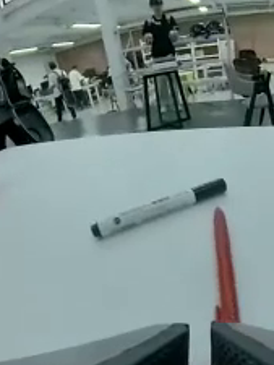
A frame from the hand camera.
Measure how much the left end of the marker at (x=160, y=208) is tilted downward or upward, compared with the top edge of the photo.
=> 20 degrees down
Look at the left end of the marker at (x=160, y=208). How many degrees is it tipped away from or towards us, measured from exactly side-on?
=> 10 degrees towards
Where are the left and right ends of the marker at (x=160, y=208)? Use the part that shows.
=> (x=91, y=233) and (x=226, y=185)
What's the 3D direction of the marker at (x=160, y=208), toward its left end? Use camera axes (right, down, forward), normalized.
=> [-0.94, 0.31, -0.10]
